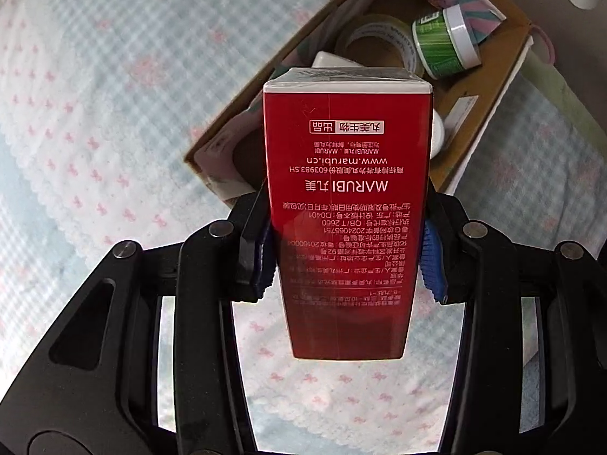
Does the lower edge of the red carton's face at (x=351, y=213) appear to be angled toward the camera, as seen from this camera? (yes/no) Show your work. Normal (right, down, forward): x=-0.12, y=0.51, z=-0.85
Result: no
